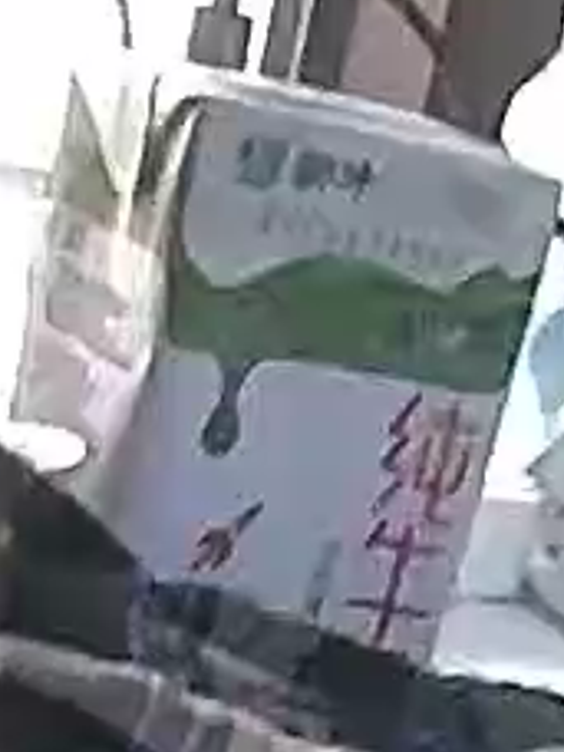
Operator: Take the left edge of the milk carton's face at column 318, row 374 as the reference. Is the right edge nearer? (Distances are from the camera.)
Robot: no
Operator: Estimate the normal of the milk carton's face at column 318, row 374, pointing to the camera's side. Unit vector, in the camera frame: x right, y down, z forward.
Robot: x=0.52, y=0.21, z=-0.83
